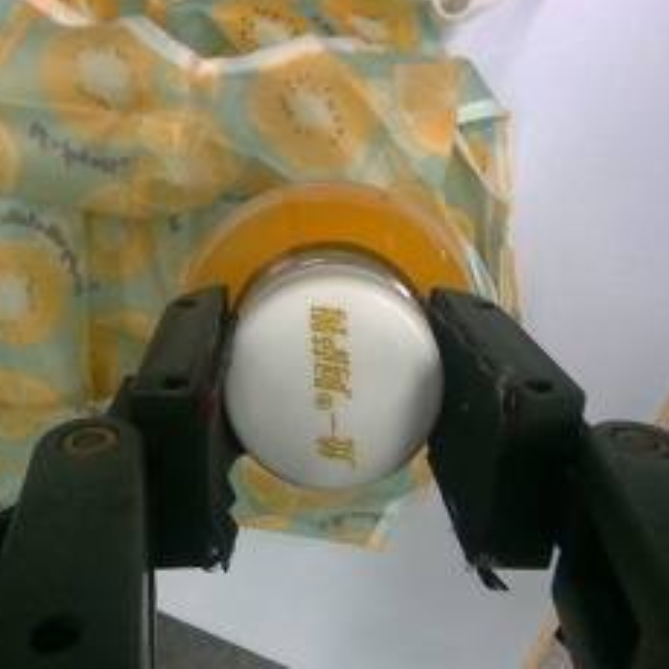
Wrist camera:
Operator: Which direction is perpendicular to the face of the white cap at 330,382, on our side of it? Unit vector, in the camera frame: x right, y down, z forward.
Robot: (0.04, 0.20, -0.98)
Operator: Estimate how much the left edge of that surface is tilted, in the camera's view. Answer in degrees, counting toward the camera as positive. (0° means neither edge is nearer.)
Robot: 2
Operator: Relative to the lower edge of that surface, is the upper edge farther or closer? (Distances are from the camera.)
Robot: Closer.
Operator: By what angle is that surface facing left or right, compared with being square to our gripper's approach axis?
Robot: 3 degrees left.
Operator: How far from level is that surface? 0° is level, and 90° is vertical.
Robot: 2 degrees.
